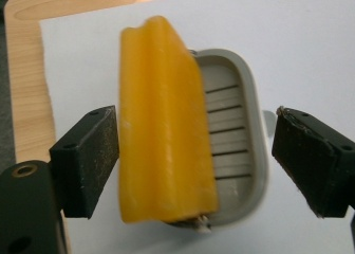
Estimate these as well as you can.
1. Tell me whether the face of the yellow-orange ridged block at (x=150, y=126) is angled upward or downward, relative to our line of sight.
up
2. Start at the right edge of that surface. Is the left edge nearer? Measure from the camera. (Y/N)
N
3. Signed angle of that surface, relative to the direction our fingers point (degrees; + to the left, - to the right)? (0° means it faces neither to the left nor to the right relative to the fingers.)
18
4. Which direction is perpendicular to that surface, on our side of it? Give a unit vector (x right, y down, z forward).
(-0.27, -0.30, -0.92)
